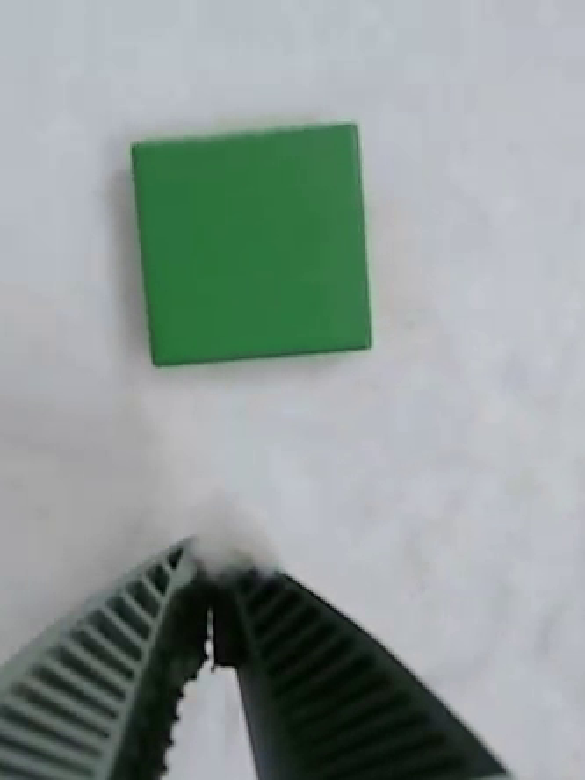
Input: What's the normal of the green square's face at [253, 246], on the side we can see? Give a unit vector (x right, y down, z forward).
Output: [0.02, 0.09, -1.00]
